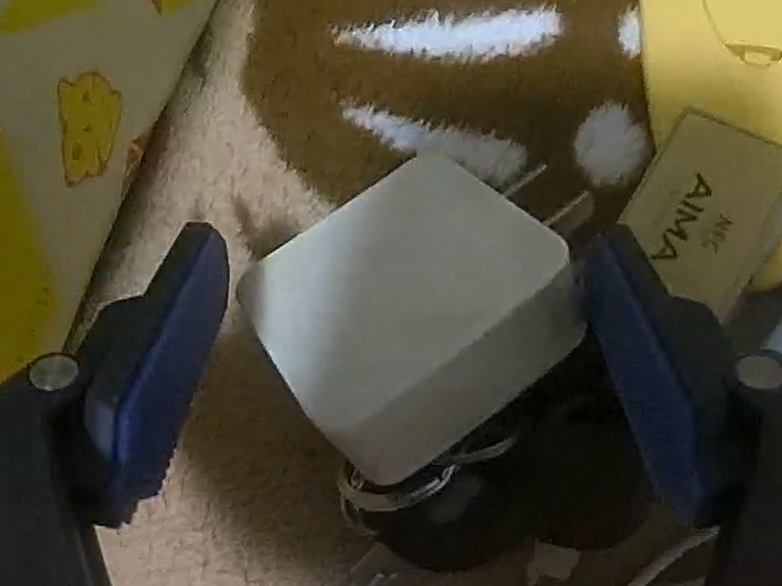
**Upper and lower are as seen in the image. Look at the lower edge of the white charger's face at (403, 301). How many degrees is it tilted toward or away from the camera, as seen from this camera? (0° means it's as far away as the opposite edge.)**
33° toward the camera

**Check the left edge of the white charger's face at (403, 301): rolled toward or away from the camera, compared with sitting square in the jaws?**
Away from the camera

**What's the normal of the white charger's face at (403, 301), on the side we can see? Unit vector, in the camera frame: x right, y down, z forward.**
(-0.28, -0.53, -0.80)

